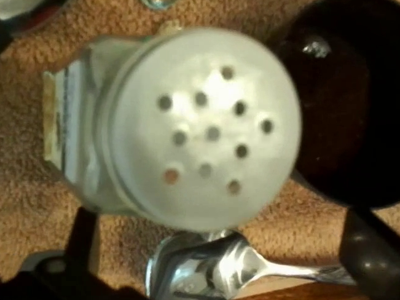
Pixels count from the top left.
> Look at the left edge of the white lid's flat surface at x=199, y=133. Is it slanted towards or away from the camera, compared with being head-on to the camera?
Towards.
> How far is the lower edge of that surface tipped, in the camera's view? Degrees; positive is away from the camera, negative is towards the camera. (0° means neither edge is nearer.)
2
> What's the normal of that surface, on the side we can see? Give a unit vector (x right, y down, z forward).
x=0.40, y=0.07, z=-0.91
